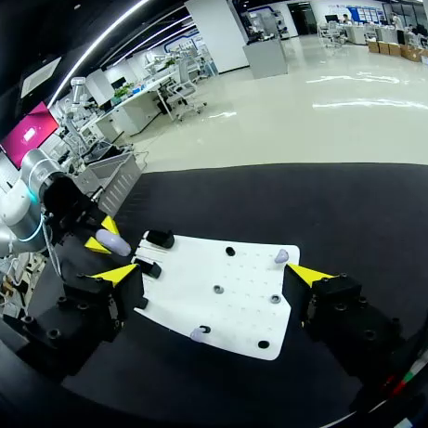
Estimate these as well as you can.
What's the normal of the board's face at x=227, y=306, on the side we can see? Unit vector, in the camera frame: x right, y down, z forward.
(-0.38, -0.58, -0.72)
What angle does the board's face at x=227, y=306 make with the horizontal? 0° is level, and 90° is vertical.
2°
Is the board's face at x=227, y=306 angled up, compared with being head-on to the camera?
Yes
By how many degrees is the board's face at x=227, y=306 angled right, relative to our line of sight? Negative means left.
-19
